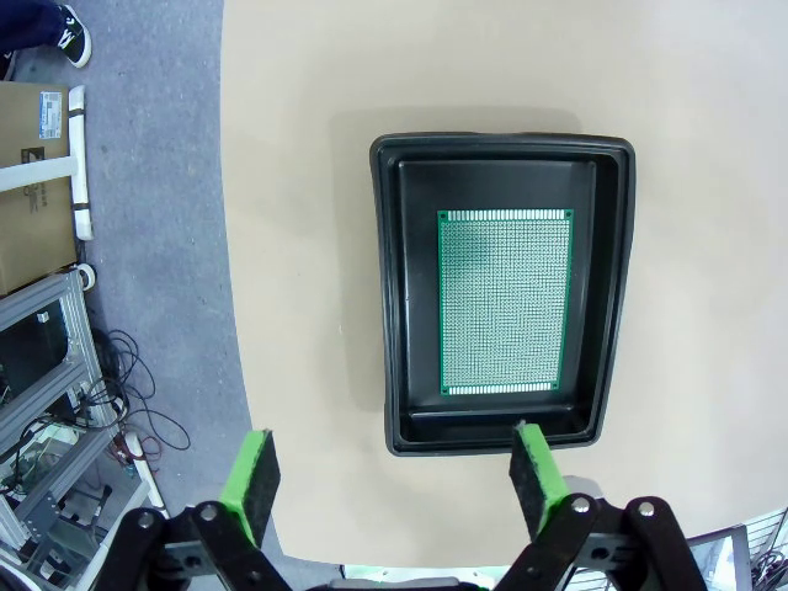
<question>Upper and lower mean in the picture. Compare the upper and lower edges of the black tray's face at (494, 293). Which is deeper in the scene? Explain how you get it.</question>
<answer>Normal (right, down, forward): [-0.04, 0.34, -0.94]
Result: lower</answer>
